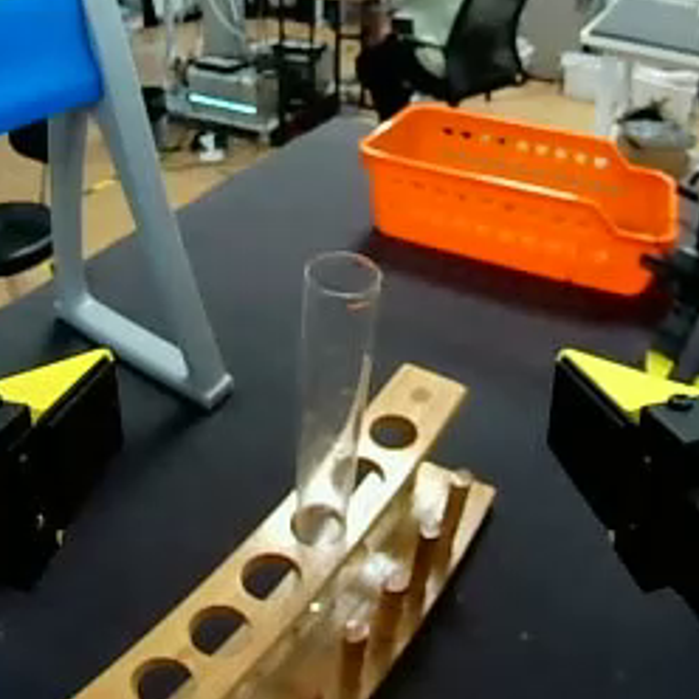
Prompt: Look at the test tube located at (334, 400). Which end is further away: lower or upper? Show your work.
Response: Ends: upper (351, 252); lower (316, 546)
Axis, lower to upper (right, down, forward): [0.09, -0.73, -0.68]
Result: lower

